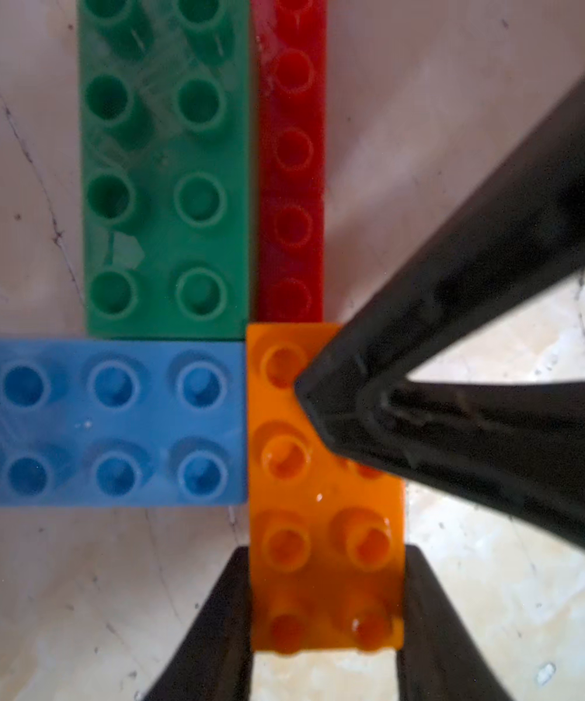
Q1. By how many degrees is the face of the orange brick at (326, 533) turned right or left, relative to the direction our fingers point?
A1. 5° right

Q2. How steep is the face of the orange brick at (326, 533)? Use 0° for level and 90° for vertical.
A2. 2°

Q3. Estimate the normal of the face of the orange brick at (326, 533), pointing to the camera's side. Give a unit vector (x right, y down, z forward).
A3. (0.00, 0.05, -1.00)

